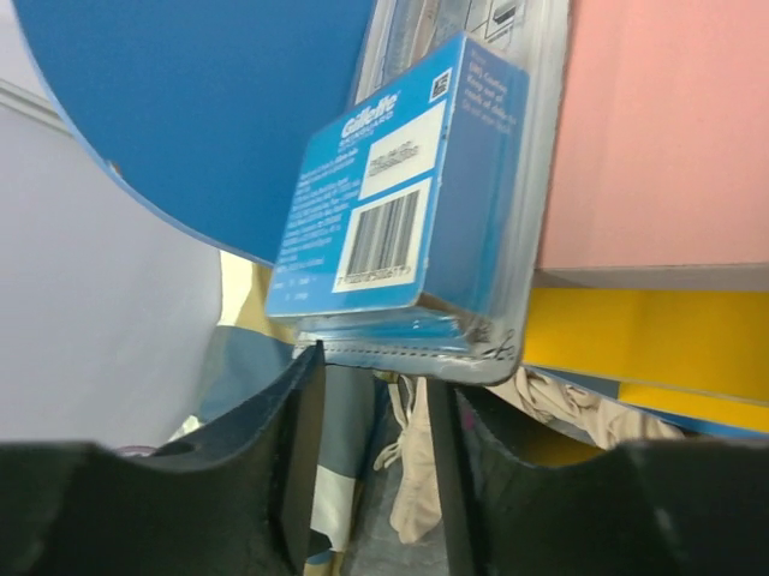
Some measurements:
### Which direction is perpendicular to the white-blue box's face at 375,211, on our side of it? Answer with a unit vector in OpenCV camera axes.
x=-0.78, y=-0.28, z=-0.56

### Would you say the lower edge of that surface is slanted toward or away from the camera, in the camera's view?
Toward the camera.

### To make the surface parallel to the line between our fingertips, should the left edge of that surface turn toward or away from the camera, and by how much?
Turn it 52° toward the camera.

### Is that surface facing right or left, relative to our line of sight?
Left.

